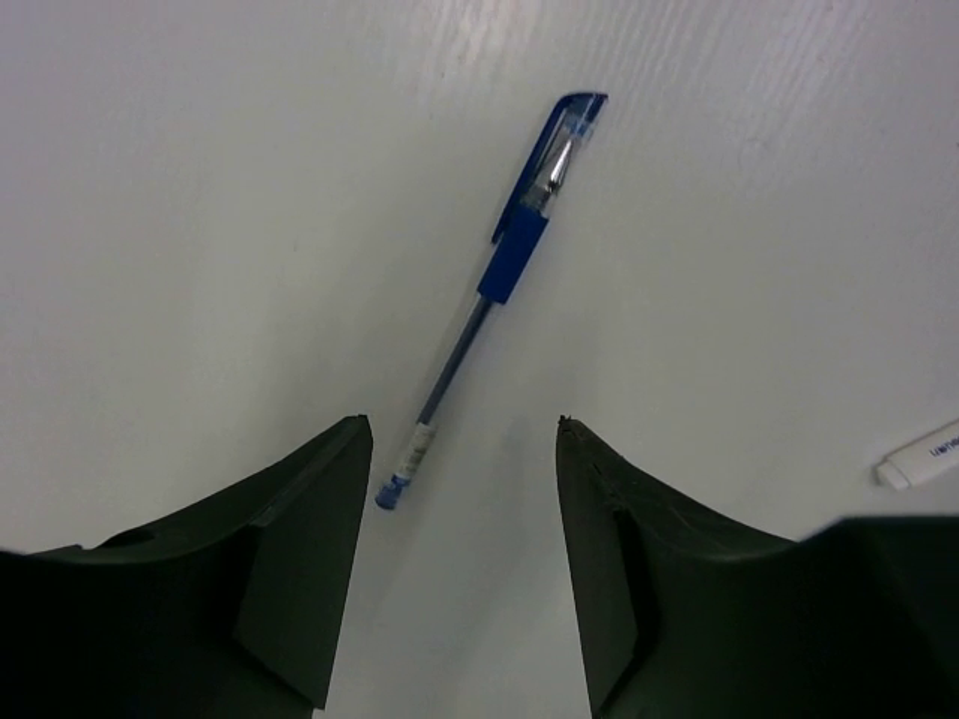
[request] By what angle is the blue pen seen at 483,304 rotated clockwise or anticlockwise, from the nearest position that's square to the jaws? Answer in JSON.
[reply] {"direction": "clockwise", "degrees": 28}
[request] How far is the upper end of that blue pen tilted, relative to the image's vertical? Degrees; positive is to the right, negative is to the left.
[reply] 26
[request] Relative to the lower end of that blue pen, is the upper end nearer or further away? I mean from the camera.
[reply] Nearer
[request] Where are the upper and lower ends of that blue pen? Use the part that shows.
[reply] 588,86 and 385,508
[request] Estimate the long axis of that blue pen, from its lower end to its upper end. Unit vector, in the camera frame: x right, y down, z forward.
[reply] [0.42, -0.84, -0.34]
